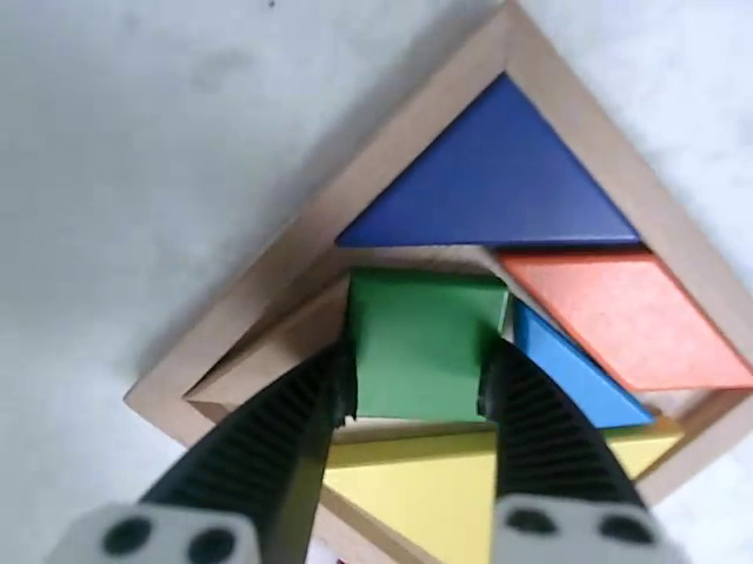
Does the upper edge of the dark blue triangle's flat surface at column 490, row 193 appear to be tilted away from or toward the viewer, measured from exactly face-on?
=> Toward.
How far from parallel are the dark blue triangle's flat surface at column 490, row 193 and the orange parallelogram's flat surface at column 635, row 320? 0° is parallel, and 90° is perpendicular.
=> 5 degrees.
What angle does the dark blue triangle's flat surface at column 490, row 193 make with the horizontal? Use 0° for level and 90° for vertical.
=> 0 degrees.
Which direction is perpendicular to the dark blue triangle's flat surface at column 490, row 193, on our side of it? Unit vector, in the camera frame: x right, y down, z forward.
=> [-0.01, 0.42, -0.91]
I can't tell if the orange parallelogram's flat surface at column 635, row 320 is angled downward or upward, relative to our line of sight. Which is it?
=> Down.
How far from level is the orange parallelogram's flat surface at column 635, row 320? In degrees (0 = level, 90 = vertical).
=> 5 degrees.
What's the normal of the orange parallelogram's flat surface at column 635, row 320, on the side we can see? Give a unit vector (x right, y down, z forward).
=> [-0.05, 0.49, -0.87]
